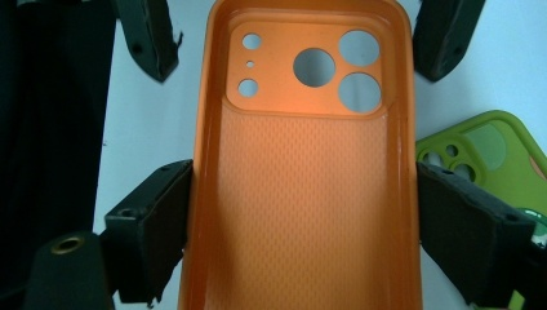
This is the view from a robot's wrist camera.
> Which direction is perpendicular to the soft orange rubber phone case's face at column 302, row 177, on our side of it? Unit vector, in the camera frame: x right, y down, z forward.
x=0.00, y=-0.18, z=-0.98
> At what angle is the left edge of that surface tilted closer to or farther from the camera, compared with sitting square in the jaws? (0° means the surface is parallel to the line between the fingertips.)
0°
